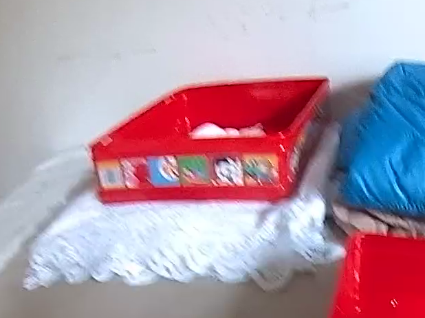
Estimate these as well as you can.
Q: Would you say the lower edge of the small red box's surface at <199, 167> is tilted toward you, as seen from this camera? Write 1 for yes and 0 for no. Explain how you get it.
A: Normal (right, down, forward): (-0.38, 0.29, -0.88)
Result: 0
